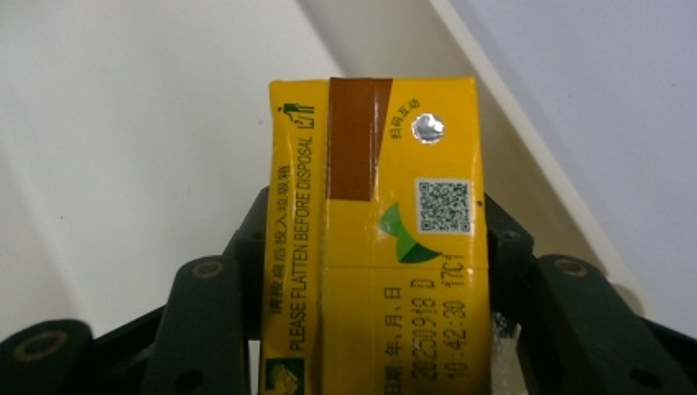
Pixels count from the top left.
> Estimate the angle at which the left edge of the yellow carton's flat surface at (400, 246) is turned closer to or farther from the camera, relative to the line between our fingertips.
2 degrees farther.
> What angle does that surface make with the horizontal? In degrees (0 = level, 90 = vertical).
3 degrees.
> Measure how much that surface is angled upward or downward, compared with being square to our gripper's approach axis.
28 degrees up.
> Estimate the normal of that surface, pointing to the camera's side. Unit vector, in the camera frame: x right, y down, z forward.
(-0.02, -0.17, -0.99)
